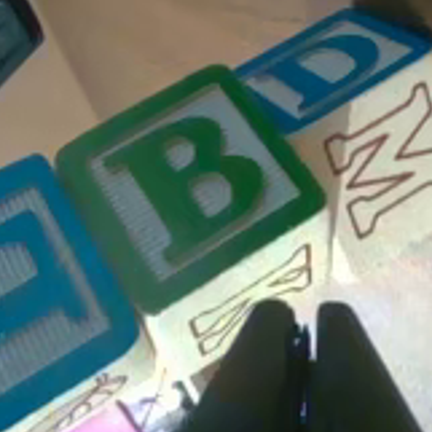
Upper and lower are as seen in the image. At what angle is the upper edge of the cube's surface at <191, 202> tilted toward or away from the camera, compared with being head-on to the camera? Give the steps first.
Normal (right, down, forward): (-0.02, -0.41, -0.91)
Result: 25° away from the camera.
